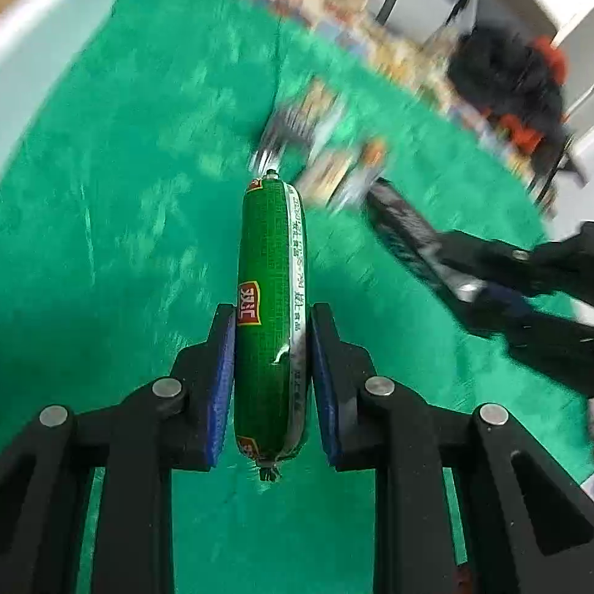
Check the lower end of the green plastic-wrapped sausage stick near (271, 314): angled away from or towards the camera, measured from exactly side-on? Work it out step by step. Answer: Ends: lower (269, 481); upper (272, 146)
Axis, upper to lower (right, down, forward): (0.02, 0.96, -0.29)
Result: Towards.
